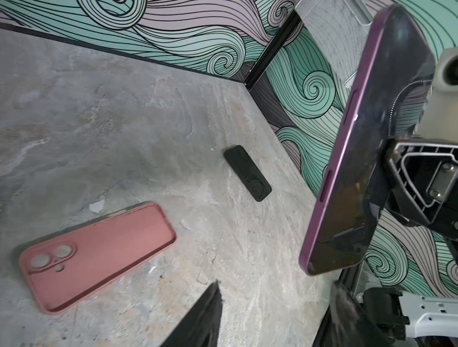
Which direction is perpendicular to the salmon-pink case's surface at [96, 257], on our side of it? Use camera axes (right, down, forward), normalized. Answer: [0.51, -0.52, -0.68]
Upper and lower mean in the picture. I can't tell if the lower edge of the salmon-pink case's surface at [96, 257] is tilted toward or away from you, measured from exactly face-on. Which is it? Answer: Toward.
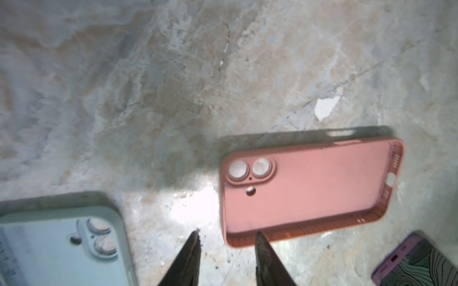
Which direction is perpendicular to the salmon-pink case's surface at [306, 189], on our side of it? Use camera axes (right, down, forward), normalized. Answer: [0.18, 0.26, -0.95]
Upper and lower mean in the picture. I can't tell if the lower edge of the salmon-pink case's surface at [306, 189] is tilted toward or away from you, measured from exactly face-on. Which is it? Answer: Away.
